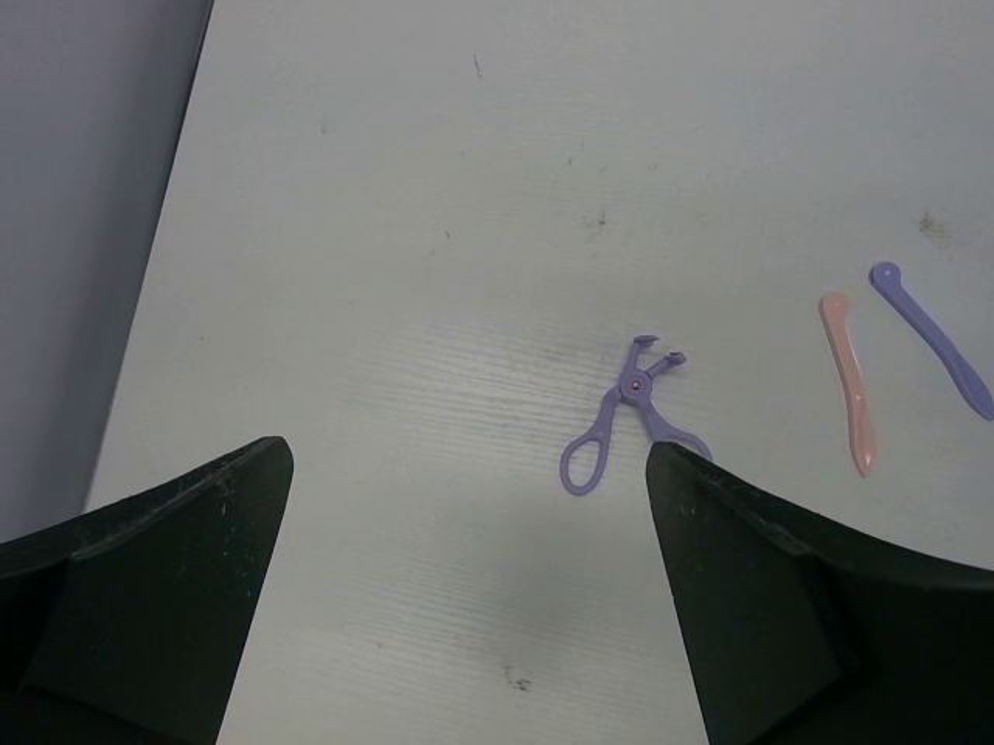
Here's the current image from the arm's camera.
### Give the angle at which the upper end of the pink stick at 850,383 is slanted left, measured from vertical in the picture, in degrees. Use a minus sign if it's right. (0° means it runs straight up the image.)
13

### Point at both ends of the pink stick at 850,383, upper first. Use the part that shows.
828,293 and 872,476

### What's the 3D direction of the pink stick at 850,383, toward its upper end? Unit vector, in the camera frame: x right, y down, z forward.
x=-0.15, y=-0.98, z=0.16

